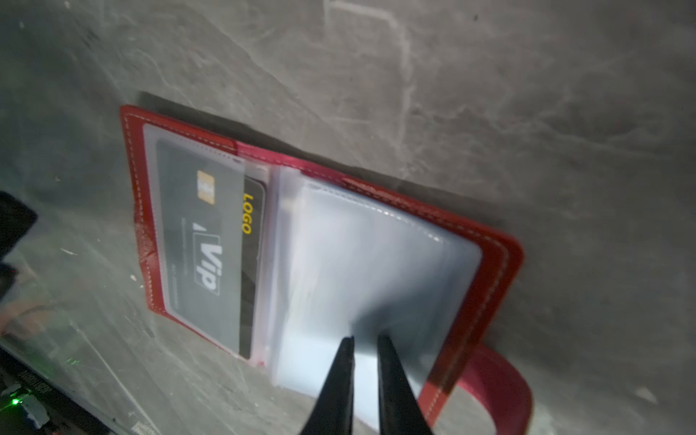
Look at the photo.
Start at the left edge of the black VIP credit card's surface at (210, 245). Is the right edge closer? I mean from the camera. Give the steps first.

Normal (right, down, forward): (-0.37, 0.28, -0.89)
Result: yes

